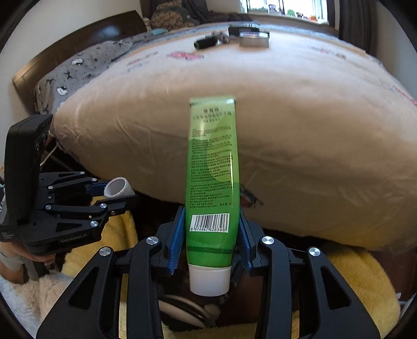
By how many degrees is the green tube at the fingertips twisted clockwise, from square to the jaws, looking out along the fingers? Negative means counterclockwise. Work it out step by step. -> Ends: upper (213, 96); lower (209, 296)
Axis, lower to upper (right, down, forward): [0.02, -0.93, 0.38]
Fingers: [0.00, -0.25, 0.97]
Result: 2
